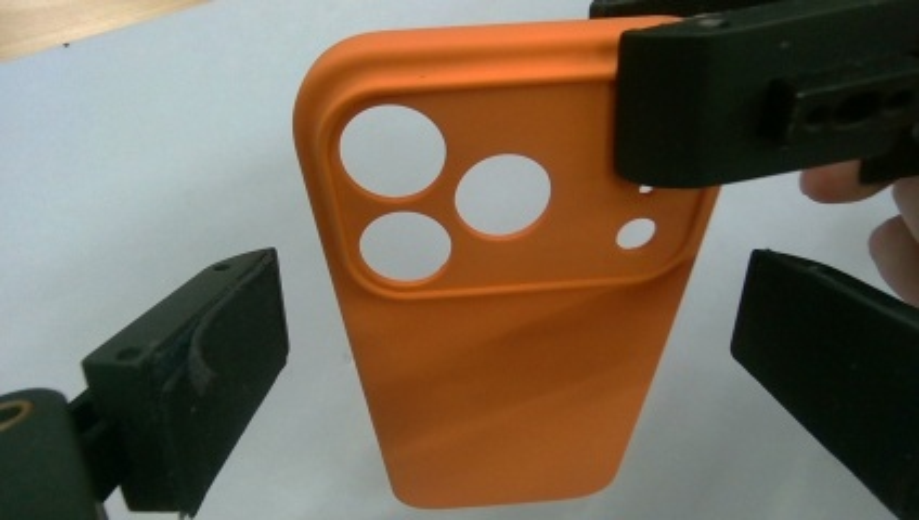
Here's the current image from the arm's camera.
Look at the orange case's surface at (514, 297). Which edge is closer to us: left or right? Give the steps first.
Normal (right, down, forward): [0.08, 0.64, -0.76]
Result: left
